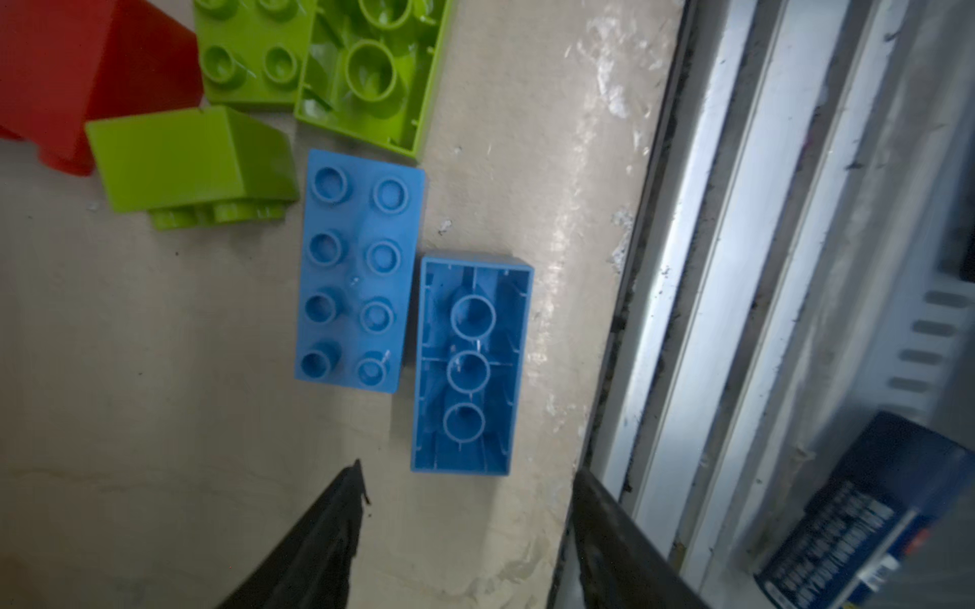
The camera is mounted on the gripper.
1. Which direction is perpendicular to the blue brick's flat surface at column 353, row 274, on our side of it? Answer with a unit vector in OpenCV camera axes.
x=0.10, y=0.23, z=-0.97
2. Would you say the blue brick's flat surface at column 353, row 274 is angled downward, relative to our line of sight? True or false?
True
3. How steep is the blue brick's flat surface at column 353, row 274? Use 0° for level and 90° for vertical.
1 degree
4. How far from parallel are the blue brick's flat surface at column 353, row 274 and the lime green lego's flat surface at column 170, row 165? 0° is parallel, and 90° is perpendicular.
3 degrees
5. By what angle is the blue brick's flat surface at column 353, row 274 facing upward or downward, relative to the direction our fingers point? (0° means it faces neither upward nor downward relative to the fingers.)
Upward by 15 degrees
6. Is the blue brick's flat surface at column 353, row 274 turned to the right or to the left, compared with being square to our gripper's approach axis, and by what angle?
To the right by 2 degrees
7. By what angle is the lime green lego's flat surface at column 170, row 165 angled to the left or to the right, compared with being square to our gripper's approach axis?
To the right by 2 degrees
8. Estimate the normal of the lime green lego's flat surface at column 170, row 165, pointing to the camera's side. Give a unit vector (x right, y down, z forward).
x=0.11, y=0.27, z=-0.96
